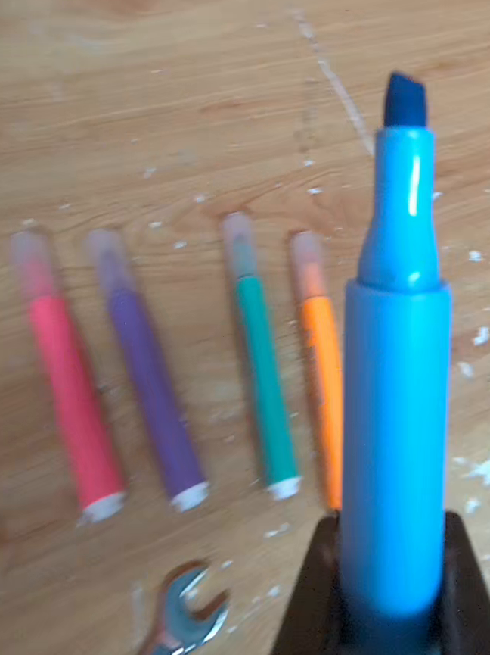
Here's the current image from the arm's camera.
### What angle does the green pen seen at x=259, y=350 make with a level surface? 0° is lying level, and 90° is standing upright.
1°

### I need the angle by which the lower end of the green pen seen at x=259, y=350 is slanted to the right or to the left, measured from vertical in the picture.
10° to the right

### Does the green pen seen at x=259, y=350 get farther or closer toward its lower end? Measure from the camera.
closer

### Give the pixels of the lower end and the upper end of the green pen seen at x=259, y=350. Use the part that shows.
x=286, y=497 and x=235, y=212

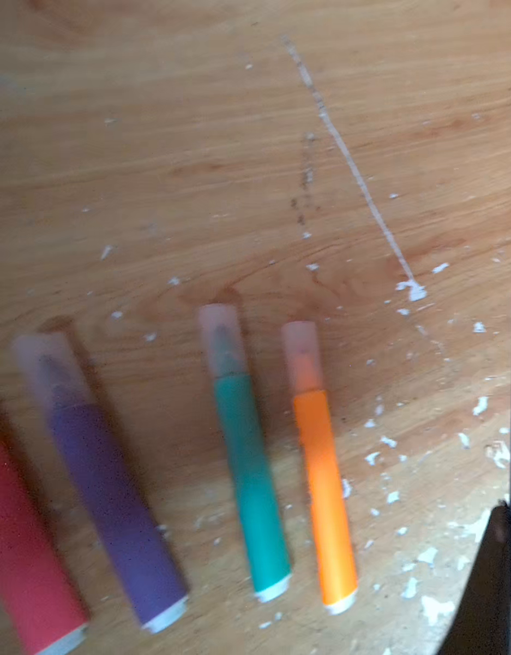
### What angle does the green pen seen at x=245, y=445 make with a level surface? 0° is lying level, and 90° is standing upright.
0°

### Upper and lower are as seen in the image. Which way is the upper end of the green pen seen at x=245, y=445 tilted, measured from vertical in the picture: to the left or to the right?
to the left

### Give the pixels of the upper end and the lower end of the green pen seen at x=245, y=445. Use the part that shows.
x=215, y=303 and x=278, y=596

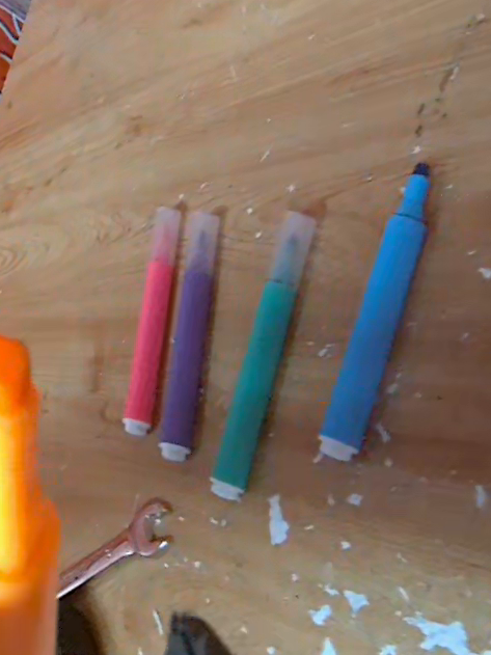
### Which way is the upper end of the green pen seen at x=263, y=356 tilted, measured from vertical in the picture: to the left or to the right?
to the right

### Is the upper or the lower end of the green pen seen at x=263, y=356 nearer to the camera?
the lower end

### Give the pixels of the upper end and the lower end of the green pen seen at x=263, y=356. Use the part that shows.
x=301, y=213 and x=225, y=499

